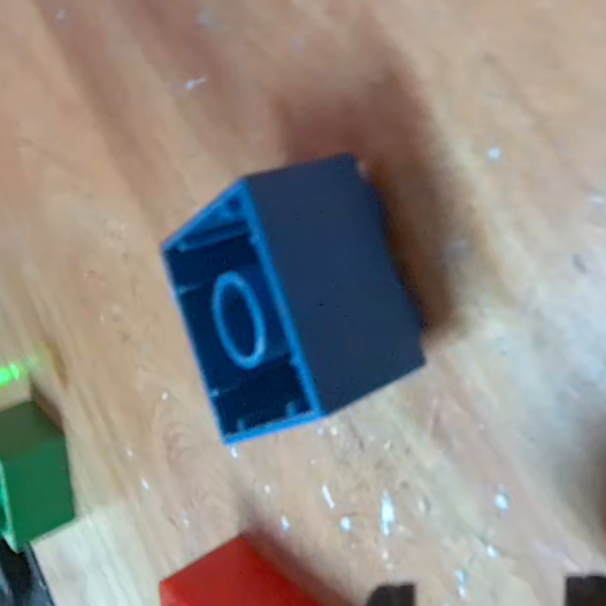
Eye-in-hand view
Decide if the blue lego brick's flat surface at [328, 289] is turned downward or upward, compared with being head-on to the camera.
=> up
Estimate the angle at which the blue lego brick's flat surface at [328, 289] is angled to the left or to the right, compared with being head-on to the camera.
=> right by 36 degrees
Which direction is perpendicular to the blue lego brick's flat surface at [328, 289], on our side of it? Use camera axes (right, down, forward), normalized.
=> (0.54, -0.21, -0.81)
